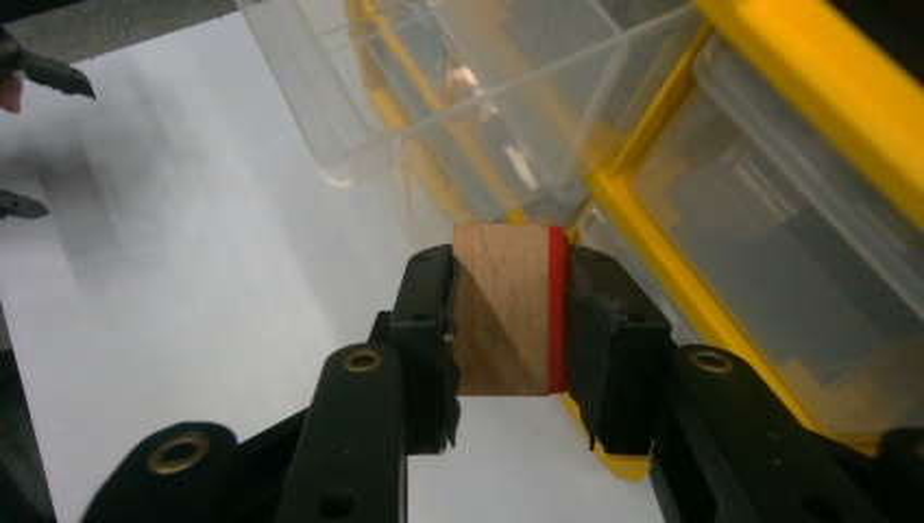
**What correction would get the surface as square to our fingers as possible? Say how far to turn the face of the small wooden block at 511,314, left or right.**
turn it 7° right

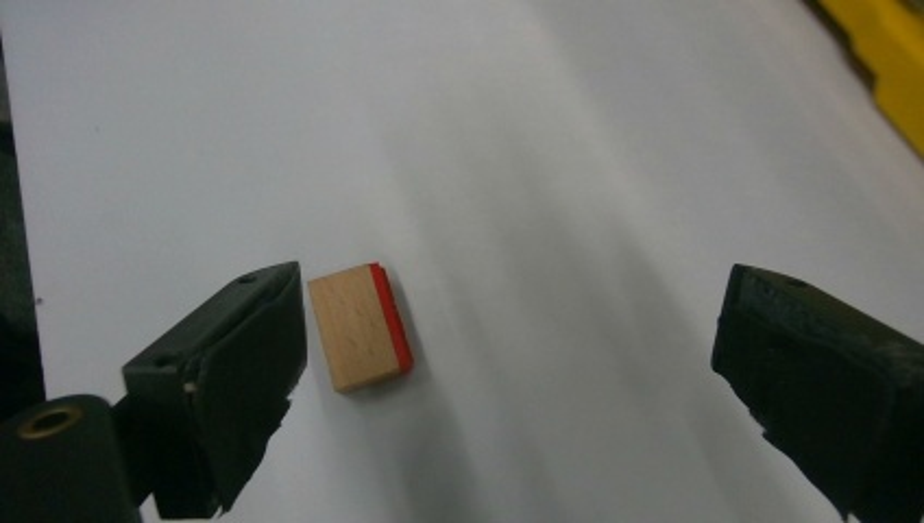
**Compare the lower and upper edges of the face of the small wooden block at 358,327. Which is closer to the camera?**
the lower edge

